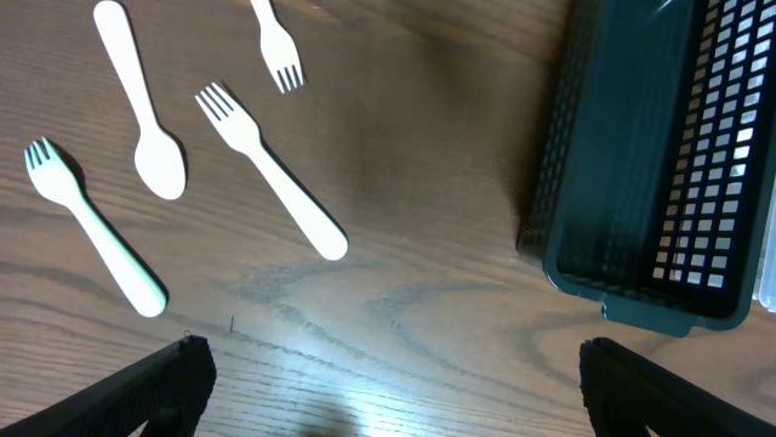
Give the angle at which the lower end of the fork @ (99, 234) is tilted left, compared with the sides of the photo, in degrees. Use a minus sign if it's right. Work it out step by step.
Ends: lower (160, 313); upper (27, 143)
Result: -38
